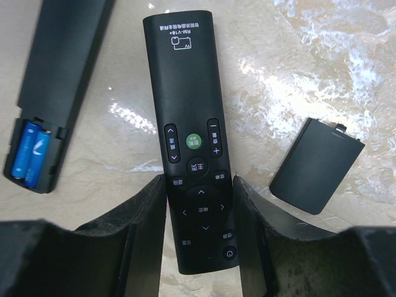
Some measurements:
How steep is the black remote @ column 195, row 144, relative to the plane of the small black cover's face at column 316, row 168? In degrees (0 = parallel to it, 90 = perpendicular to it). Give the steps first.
Ends: lower column 211, row 271; upper column 178, row 12
Axis, upper to lower (right, down, forward): (0.12, 0.99, 0.06)
Other normal: (-0.15, 0.18, -0.97)
Result: 5 degrees

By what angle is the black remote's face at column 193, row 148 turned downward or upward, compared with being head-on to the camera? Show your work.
Normal (right, down, forward): (0.03, 0.06, -1.00)
Result: Down by 4 degrees

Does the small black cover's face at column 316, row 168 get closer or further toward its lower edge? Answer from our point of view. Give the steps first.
Normal (right, down, forward): (-0.15, 0.18, -0.97)
Result: Further

